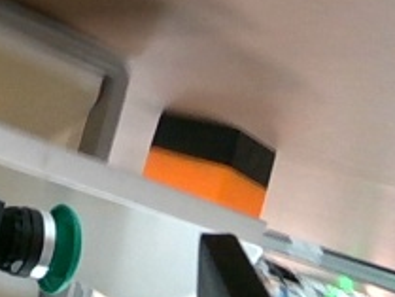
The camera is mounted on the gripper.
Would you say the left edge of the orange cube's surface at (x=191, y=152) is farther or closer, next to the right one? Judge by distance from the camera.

Farther

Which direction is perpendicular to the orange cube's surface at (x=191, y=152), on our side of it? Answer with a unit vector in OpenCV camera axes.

(-0.63, -0.28, -0.73)

